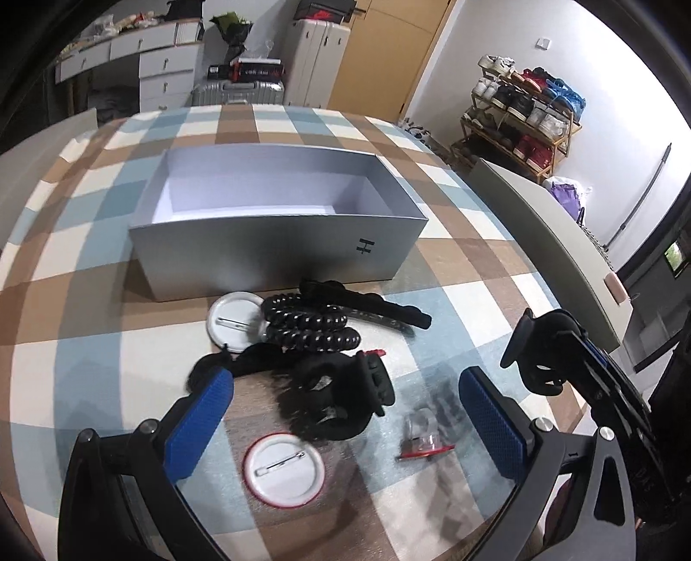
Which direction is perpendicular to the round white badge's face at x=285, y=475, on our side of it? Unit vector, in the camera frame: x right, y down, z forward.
(0.30, -0.64, -0.71)
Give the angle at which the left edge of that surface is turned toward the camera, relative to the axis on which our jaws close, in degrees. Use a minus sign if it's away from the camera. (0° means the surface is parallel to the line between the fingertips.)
17
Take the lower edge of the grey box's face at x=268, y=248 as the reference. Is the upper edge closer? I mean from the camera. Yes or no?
yes
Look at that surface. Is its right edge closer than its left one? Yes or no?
no
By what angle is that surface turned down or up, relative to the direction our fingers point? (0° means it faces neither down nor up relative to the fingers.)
down by 42°
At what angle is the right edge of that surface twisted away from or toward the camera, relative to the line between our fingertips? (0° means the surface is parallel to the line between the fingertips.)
away by 18°
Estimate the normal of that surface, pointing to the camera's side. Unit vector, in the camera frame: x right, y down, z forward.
(0.31, 0.78, -0.55)
